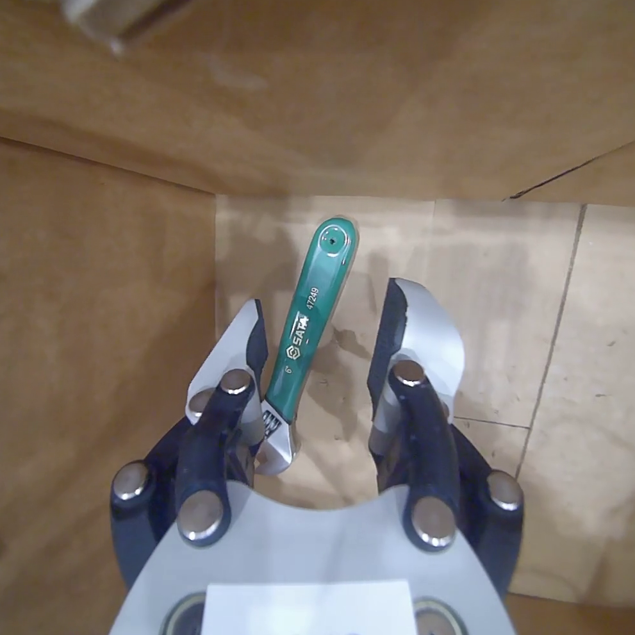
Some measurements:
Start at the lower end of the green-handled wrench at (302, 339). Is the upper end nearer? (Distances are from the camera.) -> Yes.
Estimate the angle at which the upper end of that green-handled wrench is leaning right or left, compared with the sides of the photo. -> Right by 17 degrees.
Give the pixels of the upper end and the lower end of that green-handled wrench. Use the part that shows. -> (340, 216) and (261, 473)
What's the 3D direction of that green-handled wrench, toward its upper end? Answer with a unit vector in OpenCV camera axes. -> [0.29, -0.92, -0.28]
